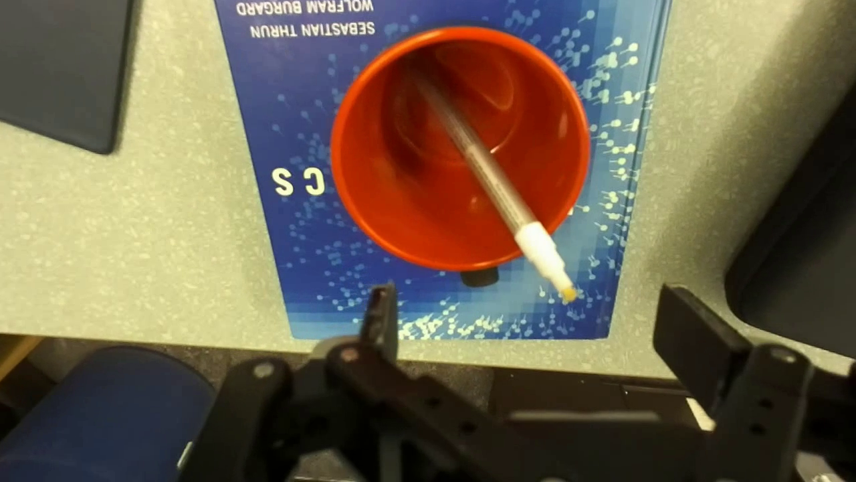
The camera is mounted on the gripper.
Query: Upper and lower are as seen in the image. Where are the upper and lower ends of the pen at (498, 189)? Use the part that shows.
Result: (423, 76) and (573, 300)
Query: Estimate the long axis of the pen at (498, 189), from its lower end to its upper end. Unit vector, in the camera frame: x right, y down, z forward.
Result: x=-0.44, y=-0.79, z=0.43
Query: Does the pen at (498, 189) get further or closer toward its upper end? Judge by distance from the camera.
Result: Further
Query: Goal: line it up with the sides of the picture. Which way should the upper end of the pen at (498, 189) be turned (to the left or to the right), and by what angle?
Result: Turn it 34 deg right
